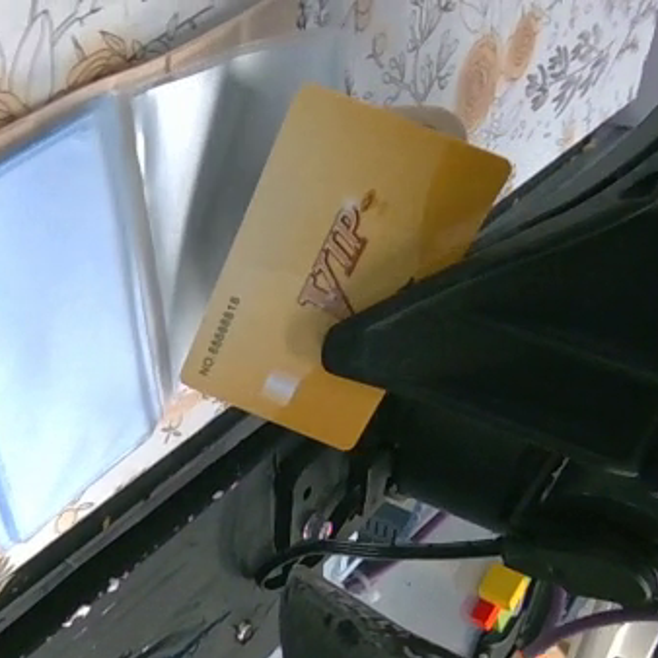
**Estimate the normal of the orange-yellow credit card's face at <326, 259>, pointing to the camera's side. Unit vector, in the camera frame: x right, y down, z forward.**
x=-0.03, y=0.33, z=-0.94

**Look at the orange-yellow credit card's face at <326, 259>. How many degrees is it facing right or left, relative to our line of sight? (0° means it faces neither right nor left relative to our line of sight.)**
2° left

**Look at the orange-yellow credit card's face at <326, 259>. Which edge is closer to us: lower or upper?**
the upper edge

